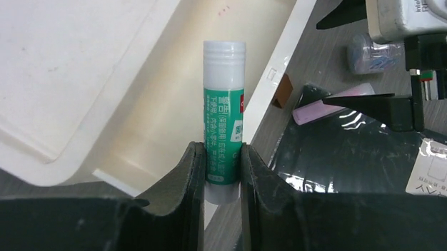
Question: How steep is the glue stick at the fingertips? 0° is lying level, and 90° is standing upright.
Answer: 25 degrees.

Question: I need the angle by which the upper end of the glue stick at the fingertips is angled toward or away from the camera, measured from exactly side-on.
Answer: 18 degrees toward the camera.

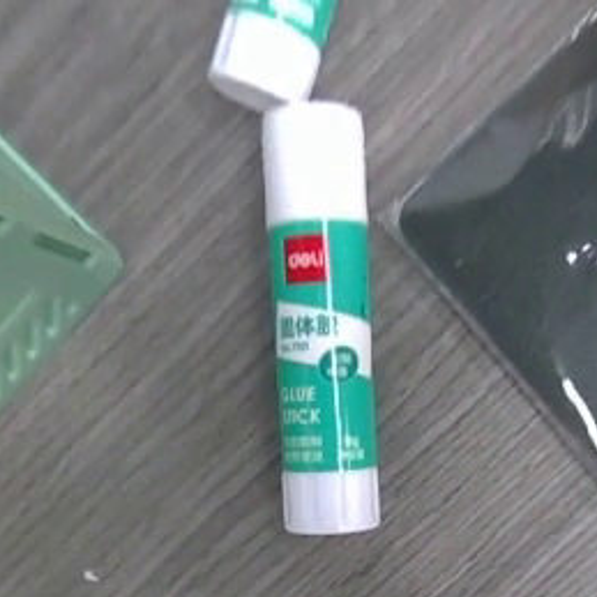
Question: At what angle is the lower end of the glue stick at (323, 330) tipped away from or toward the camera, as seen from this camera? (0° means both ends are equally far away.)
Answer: 5 degrees toward the camera.

